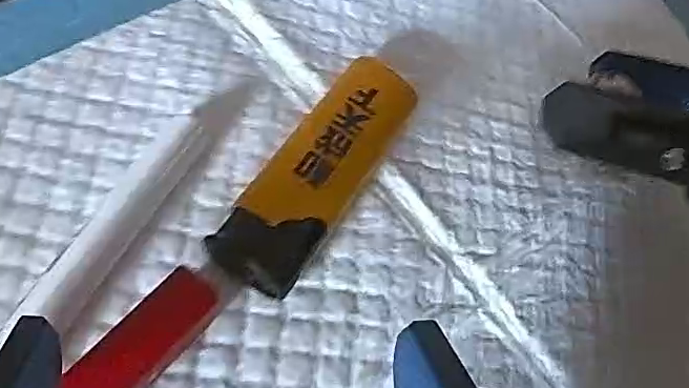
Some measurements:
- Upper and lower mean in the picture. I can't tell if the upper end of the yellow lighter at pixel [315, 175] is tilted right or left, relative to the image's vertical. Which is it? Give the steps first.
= Ends: upper [392, 68]; lower [236, 280]
Result: Right
